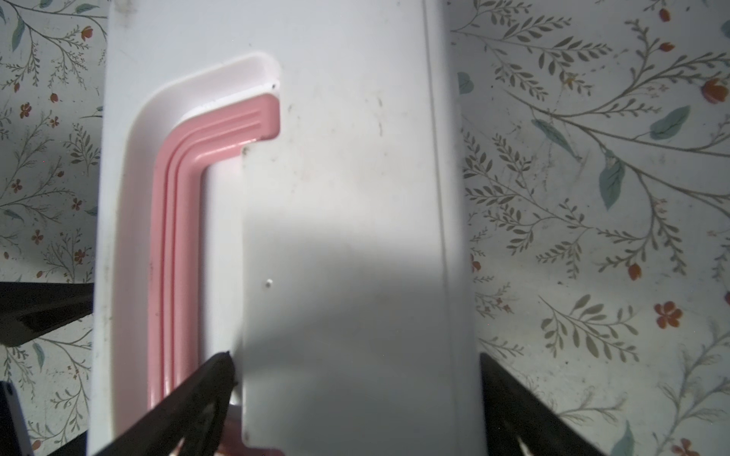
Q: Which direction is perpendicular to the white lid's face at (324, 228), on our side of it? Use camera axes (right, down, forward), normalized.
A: (-0.15, -0.07, -0.99)
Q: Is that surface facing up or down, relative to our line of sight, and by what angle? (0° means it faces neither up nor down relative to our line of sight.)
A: 4° up
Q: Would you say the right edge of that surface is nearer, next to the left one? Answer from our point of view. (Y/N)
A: Y
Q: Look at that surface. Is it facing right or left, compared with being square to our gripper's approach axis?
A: left
